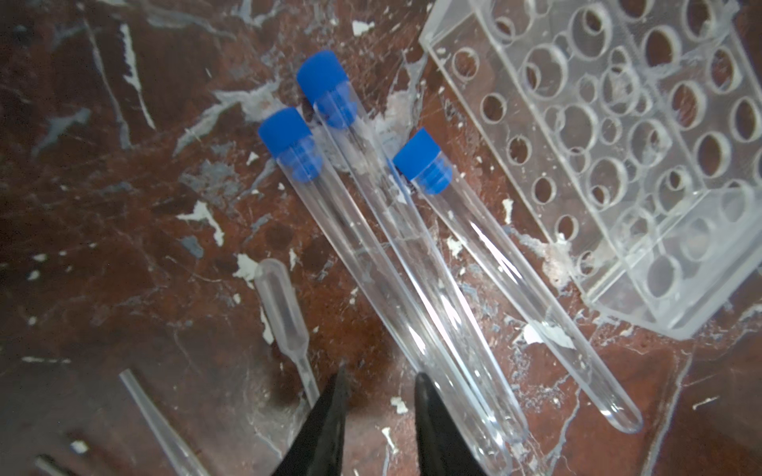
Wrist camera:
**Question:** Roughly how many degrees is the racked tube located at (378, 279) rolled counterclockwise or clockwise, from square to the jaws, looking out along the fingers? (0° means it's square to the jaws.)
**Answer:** 35° counterclockwise

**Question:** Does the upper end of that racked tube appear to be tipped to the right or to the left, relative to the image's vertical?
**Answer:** to the left

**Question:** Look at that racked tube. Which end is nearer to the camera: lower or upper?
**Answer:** the upper end

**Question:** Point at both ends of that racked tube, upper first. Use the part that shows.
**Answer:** (270, 117) and (508, 474)

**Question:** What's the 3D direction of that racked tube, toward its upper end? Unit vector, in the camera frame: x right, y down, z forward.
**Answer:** [-0.56, -0.81, -0.18]

